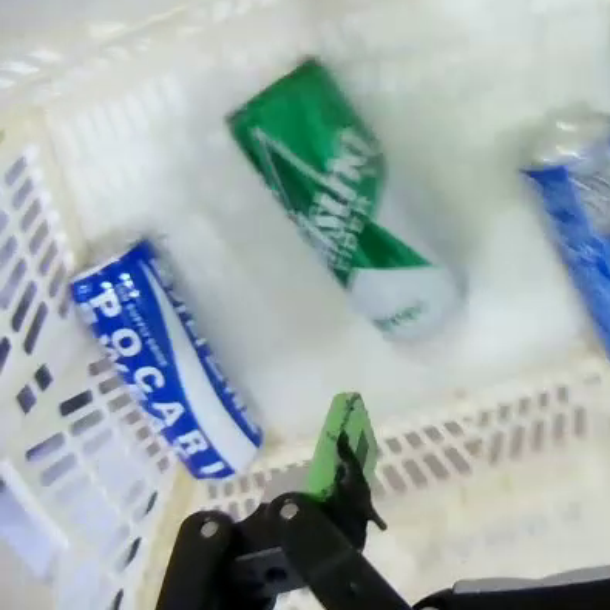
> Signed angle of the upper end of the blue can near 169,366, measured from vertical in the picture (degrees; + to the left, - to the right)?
30
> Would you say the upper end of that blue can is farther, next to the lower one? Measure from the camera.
No.
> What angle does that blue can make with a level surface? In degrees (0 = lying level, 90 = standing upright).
1 degree.
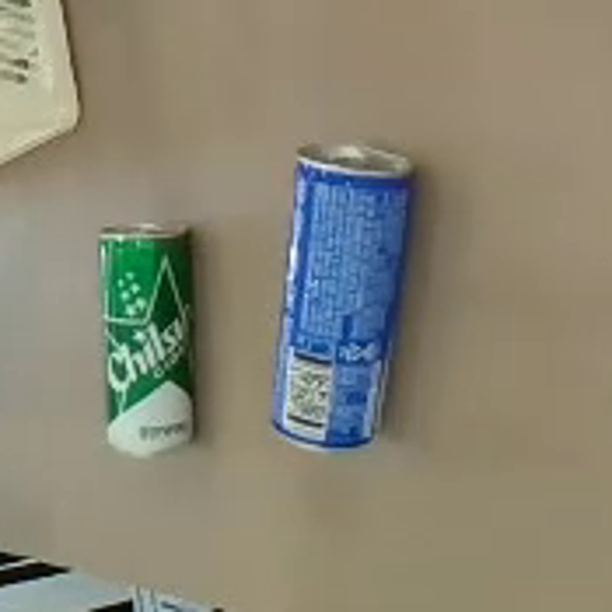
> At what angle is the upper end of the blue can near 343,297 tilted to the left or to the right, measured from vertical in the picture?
To the right by 7 degrees.
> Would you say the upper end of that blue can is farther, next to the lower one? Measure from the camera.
No.
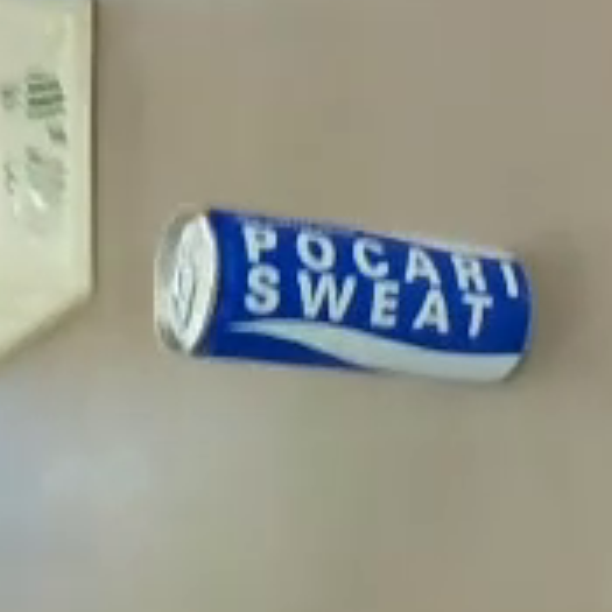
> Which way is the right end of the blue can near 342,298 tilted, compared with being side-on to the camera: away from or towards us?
Away from us.
